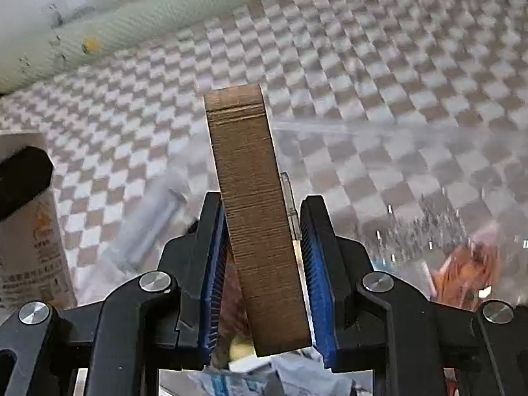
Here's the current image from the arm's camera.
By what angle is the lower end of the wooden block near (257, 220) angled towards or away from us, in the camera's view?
away from us by 8 degrees

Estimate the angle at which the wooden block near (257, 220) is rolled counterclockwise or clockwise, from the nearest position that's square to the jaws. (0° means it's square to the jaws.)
counterclockwise by 13 degrees

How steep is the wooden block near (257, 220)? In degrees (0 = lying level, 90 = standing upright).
42 degrees

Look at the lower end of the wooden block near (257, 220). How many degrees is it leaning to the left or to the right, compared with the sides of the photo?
to the right by 12 degrees

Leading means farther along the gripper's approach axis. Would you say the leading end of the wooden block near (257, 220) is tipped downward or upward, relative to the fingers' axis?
upward

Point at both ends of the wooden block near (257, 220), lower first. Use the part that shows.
(286, 351) and (230, 87)

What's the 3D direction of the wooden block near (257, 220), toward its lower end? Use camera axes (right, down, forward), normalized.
[0.20, 0.98, 0.07]

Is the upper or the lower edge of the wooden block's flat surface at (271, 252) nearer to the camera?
the upper edge

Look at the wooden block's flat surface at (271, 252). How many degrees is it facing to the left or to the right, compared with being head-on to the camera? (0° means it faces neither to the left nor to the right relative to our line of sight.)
to the right by 1 degree

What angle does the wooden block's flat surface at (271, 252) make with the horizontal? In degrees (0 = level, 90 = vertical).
44 degrees

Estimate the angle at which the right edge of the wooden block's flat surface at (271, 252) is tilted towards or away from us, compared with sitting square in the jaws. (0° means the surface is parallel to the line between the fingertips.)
0 degrees

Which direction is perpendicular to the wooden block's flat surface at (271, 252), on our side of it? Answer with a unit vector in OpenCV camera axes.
[0.00, 0.08, -1.00]

